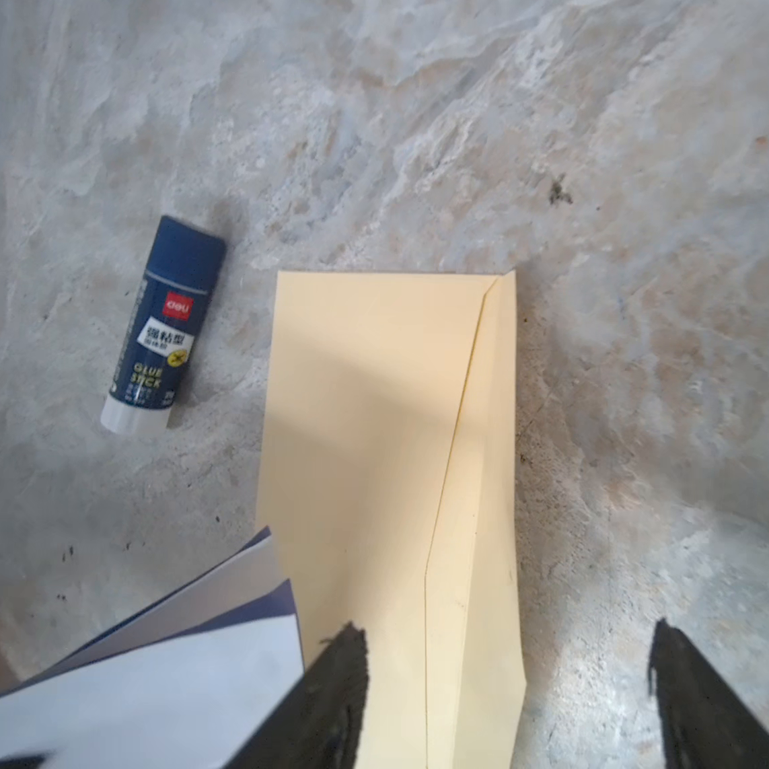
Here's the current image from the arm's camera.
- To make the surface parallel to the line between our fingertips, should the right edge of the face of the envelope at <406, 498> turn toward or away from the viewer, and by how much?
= Turn it 21 degrees away from the viewer
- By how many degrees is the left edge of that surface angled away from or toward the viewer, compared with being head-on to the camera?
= 33 degrees away
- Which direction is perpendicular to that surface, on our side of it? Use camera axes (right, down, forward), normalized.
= (-0.58, -0.04, -0.81)
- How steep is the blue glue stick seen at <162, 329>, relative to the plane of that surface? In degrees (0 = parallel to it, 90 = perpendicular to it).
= 0 degrees
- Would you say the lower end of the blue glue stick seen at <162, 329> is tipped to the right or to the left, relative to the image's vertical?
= Left
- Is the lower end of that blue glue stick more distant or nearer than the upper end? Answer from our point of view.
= More distant
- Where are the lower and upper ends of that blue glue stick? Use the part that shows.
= <129, 435> and <195, 228>
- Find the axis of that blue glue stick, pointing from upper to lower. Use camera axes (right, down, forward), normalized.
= (-0.37, 0.91, 0.21)
